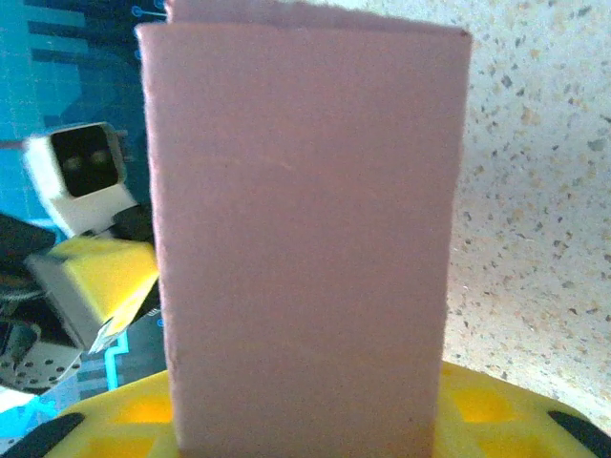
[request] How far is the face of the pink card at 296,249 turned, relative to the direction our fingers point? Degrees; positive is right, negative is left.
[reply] 5
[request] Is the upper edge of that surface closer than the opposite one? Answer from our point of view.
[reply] Yes.
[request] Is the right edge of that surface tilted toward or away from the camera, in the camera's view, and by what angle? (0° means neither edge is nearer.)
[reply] 3 deg away from the camera.
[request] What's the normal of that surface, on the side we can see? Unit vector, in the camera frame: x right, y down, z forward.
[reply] x=0.07, y=0.18, z=-0.98
